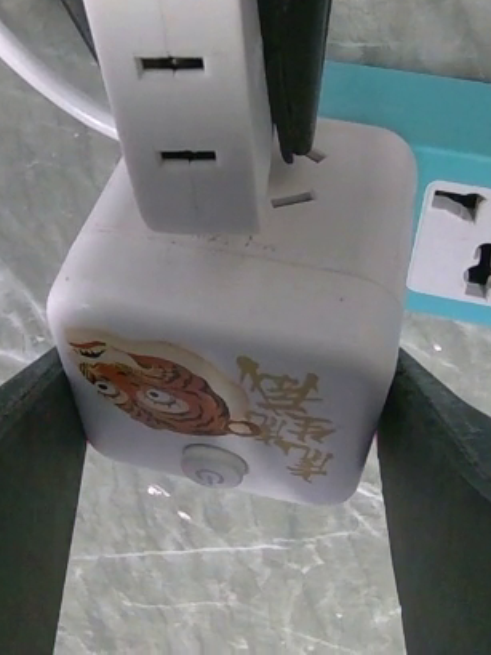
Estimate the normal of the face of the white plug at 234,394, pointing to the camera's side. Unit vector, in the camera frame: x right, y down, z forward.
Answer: x=-0.19, y=0.68, z=-0.71
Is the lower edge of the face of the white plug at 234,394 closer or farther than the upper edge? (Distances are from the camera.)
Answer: Farther.
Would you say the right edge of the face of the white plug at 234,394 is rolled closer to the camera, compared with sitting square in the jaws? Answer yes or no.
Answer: Yes.
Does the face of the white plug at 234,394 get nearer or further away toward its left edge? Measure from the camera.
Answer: Further away.
